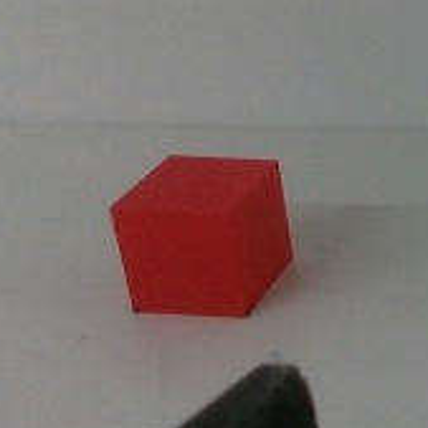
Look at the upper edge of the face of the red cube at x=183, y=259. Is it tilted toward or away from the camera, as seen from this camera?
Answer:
Toward
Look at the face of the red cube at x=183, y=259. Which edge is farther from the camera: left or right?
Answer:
Left
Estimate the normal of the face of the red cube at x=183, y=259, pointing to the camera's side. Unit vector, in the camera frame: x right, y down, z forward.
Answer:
x=-0.47, y=0.39, z=-0.79
